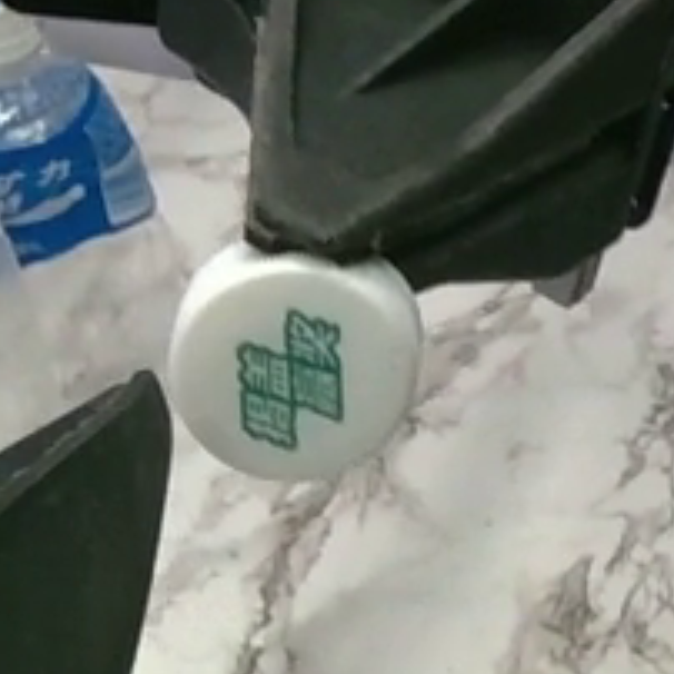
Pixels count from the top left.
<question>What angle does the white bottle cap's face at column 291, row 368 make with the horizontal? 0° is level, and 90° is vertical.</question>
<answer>72°</answer>
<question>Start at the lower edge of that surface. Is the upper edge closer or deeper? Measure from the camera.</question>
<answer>closer</answer>
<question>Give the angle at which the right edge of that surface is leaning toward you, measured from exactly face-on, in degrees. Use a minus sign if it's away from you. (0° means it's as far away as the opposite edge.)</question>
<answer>16</answer>
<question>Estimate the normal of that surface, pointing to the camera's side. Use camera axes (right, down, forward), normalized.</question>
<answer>[-0.22, 0.37, -0.90]</answer>
